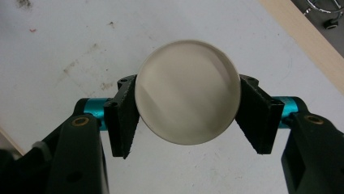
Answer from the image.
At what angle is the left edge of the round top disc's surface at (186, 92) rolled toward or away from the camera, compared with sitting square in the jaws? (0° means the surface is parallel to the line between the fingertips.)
away by 2 degrees
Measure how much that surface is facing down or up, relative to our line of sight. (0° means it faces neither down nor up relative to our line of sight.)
up by 2 degrees
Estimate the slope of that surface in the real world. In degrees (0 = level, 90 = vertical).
7 degrees
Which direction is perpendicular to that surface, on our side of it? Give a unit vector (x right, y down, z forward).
(-0.03, 0.00, -1.00)
